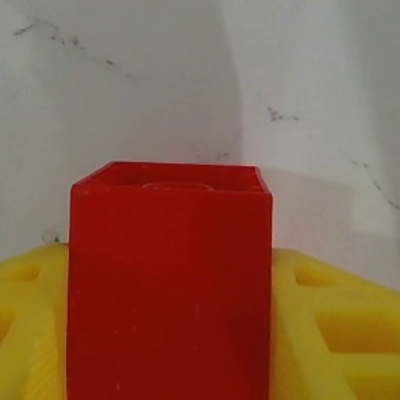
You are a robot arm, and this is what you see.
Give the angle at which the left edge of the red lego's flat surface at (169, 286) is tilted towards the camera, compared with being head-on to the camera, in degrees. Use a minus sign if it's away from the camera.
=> -5
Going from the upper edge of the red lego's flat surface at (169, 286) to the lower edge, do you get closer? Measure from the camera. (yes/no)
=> No.
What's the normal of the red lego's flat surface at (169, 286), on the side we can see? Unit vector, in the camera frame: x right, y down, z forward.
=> (-0.02, 0.16, -0.99)
